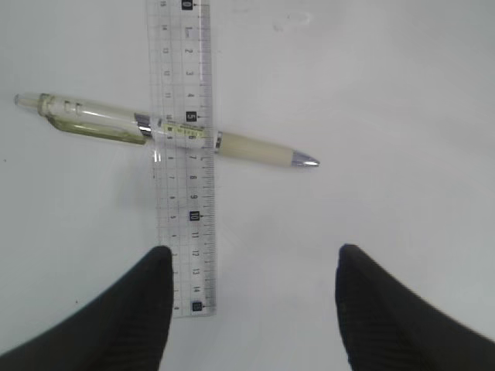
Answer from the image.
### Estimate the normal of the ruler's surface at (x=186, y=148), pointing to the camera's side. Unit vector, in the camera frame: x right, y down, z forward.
[0.07, 0.22, -0.97]

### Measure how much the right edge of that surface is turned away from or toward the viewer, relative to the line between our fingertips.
away by 5°

